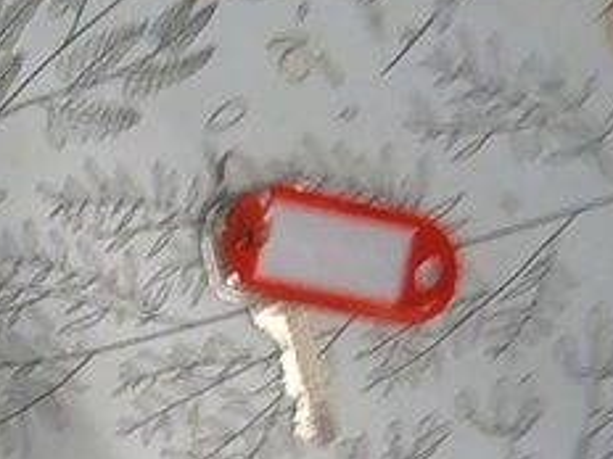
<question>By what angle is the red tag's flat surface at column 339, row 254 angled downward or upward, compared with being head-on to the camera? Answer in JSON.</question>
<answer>{"direction": "up", "degrees": 1}</answer>
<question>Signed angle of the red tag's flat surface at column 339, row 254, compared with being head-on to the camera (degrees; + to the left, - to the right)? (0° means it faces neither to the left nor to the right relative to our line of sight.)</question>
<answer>-22</answer>
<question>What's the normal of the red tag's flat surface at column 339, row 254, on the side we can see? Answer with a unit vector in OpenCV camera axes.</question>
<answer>[0.35, -0.03, -0.93]</answer>
